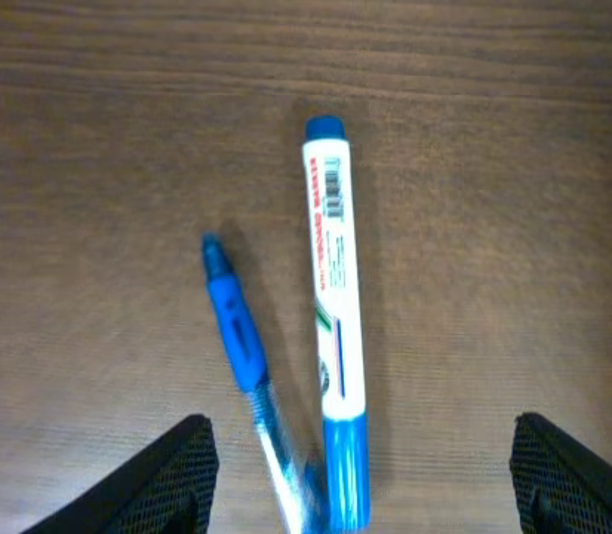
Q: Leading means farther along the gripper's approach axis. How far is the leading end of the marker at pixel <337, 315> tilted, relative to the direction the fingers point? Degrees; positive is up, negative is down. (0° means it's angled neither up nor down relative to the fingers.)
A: 64
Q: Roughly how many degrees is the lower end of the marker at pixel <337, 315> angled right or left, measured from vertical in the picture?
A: 3 degrees right
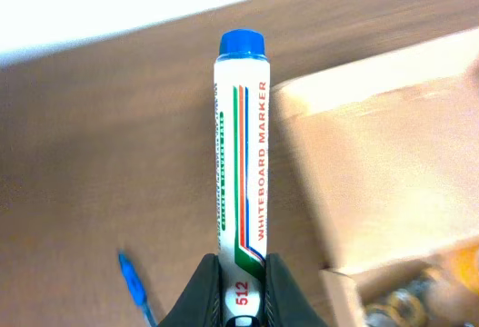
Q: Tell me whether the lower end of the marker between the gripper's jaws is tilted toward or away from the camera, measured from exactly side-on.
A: Away
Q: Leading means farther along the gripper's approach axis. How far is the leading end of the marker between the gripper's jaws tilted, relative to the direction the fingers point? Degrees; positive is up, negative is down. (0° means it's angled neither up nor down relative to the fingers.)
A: 73
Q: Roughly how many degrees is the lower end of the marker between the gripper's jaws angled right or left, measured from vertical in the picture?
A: 1 degree right
